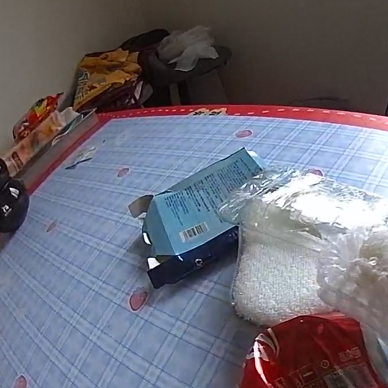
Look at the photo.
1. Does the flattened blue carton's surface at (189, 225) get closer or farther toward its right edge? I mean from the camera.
closer
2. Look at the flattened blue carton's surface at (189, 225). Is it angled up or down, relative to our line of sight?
up
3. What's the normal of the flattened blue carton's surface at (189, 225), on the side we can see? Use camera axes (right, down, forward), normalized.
[-0.26, -0.72, -0.64]
